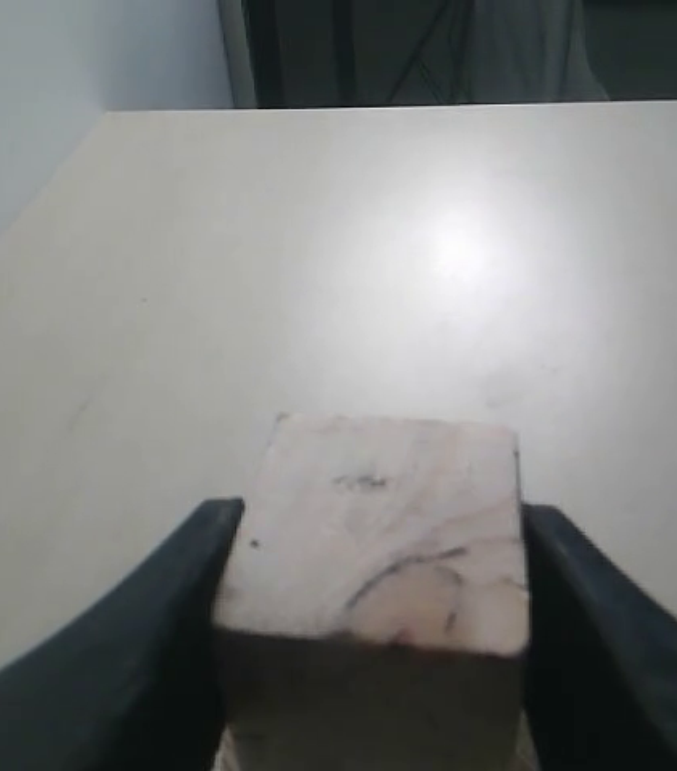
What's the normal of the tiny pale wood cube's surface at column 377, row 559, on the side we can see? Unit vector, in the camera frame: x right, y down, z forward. x=-0.08, y=-0.76, z=-0.65
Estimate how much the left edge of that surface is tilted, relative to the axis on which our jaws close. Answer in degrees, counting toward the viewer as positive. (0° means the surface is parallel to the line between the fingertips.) -3
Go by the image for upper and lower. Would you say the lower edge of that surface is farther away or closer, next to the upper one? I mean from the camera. Closer.
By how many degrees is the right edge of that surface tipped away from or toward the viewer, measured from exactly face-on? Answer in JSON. {"direction": "toward", "degrees": 3}
